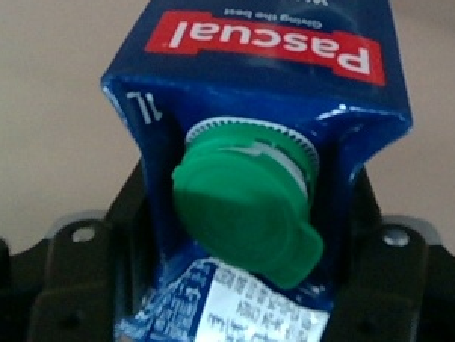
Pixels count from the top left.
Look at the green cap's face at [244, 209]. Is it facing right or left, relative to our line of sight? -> left
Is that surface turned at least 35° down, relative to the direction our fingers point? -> no
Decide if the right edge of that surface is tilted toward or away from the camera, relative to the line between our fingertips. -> toward the camera
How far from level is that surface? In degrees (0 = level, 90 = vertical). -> 11°
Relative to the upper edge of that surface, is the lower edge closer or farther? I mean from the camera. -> farther
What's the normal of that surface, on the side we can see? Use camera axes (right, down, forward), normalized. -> (-0.32, 0.58, -0.75)
